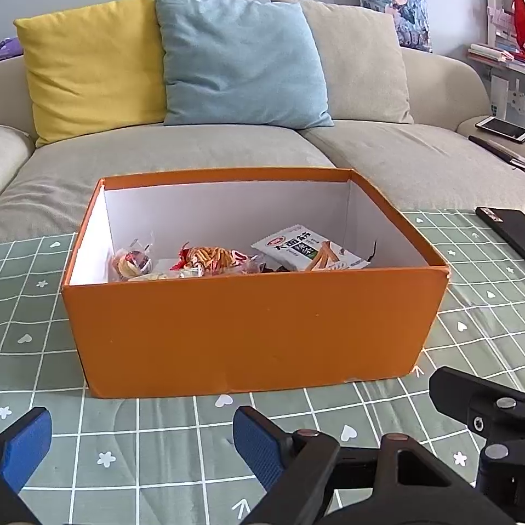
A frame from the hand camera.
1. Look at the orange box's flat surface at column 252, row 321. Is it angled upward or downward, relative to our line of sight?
Down.
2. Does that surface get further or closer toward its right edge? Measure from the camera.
Further.
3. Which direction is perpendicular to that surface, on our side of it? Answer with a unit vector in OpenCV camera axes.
x=0.19, y=0.53, z=-0.83
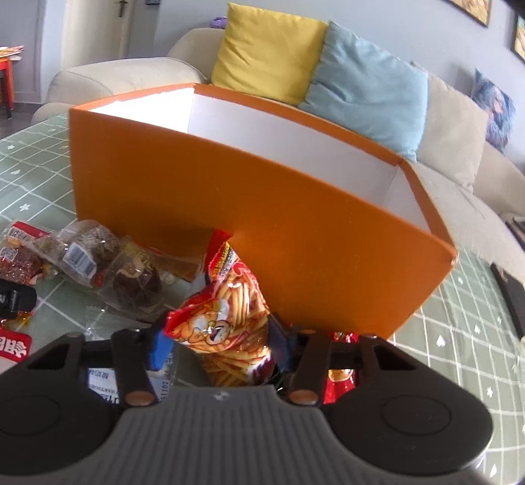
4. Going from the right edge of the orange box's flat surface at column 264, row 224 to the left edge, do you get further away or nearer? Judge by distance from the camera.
Further away.
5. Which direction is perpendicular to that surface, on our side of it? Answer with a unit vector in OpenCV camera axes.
x=-0.28, y=0.53, z=-0.80
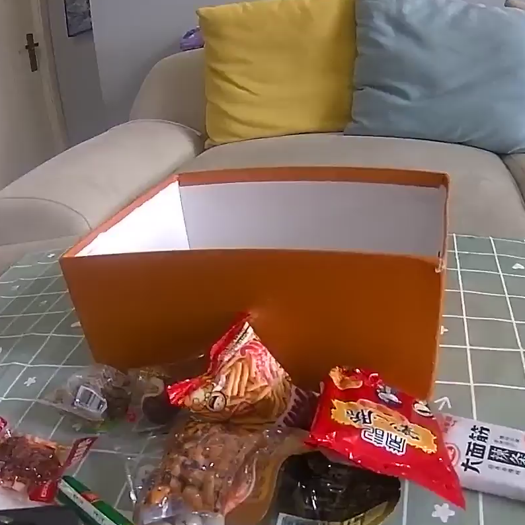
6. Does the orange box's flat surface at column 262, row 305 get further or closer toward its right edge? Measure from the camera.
Closer.
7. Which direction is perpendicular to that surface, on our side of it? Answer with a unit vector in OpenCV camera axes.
x=-0.31, y=0.44, z=-0.85
